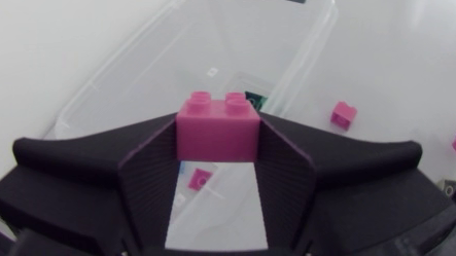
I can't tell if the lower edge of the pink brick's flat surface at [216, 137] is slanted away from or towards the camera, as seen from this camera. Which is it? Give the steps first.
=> Normal (right, down, forward): (0.02, 0.33, -0.94)
Result: away from the camera
